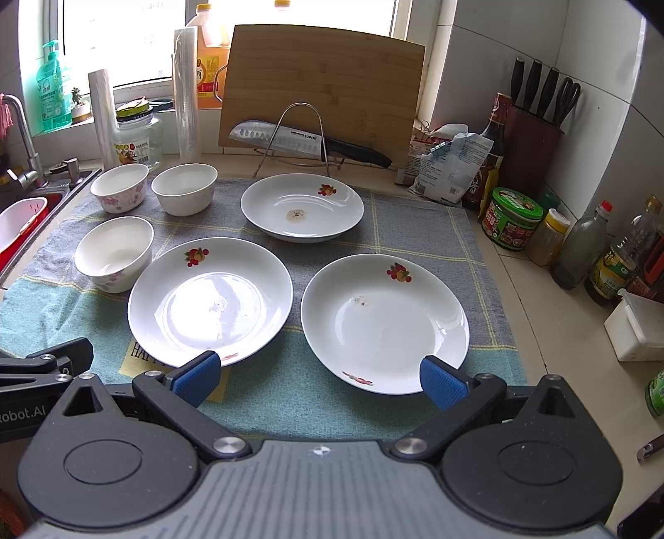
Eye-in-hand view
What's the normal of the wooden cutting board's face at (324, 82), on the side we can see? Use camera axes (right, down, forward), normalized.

[0.00, 0.41, -0.91]

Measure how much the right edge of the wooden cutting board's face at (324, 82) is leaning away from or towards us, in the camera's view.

1 deg towards us.

